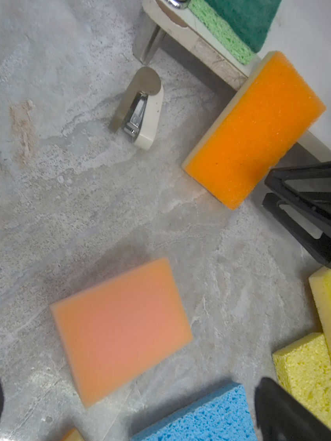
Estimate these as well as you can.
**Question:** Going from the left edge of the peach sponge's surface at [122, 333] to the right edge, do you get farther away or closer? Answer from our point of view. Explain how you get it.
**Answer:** Normal (right, down, forward): x=0.50, y=-0.23, z=-0.84
Result: Farther away

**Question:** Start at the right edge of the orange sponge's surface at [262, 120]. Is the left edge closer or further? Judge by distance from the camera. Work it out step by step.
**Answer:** Normal (right, down, forward): x=0.15, y=0.41, z=-0.90
Result: Closer

